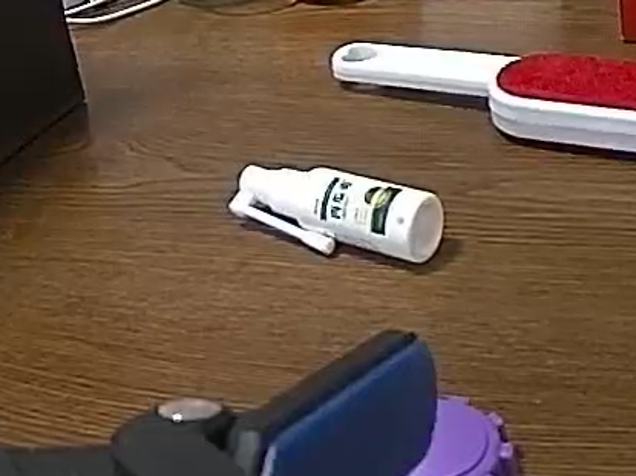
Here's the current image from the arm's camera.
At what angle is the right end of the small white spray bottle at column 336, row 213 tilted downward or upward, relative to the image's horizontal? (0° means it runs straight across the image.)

12° down

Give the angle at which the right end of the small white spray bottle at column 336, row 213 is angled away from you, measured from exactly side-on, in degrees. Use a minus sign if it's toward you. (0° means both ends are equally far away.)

-37

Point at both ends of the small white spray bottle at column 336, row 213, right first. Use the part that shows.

column 444, row 234 and column 230, row 189

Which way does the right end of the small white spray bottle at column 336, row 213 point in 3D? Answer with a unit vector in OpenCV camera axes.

[0.78, 0.16, -0.60]

